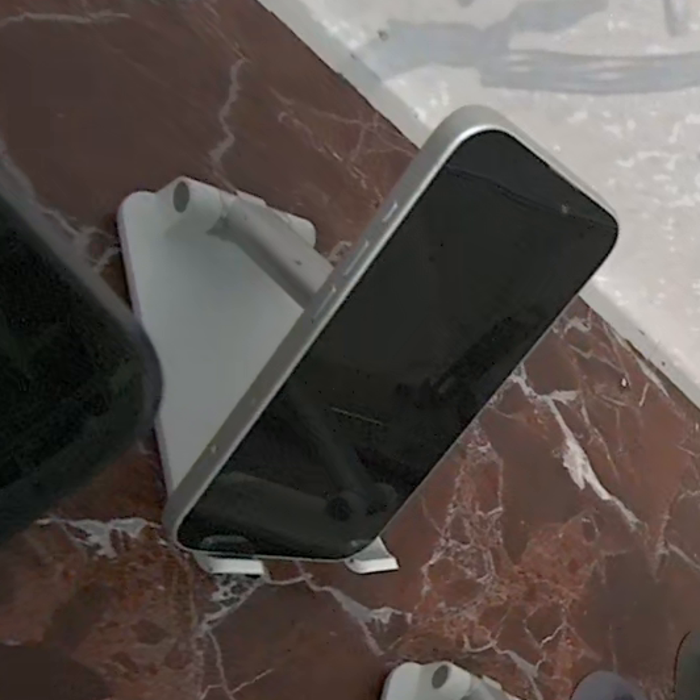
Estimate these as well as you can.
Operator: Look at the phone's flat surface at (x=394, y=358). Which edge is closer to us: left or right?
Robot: The left edge
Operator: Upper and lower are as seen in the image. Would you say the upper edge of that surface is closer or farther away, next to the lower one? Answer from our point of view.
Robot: Closer
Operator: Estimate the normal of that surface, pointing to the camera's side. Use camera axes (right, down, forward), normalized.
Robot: (0.39, 0.65, -0.65)
